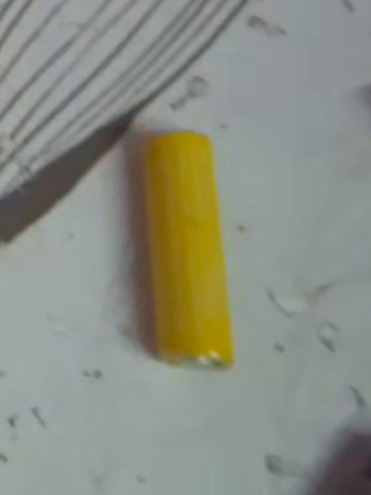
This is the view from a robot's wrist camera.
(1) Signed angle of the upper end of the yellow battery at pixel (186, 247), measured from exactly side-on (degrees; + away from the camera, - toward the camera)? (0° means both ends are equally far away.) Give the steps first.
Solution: Ends: upper (176, 131); lower (196, 367)
Axis, lower to upper (right, down, forward): [-0.02, -0.95, 0.31]
Result: 18
